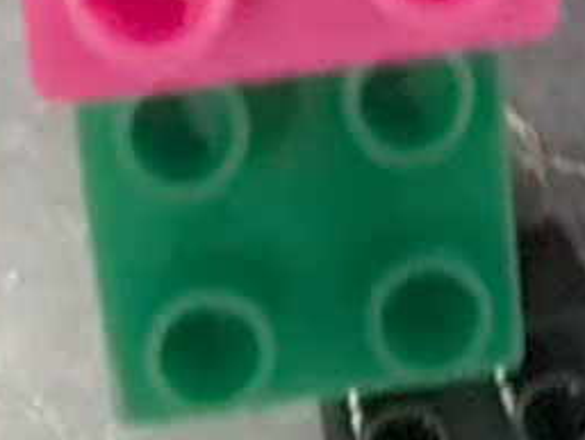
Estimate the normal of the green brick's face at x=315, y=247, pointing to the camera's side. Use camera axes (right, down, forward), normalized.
(0.10, 0.37, -0.92)
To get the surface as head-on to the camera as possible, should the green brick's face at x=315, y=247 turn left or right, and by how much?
Turn it 7° left.
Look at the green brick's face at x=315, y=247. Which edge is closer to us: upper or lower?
Upper.
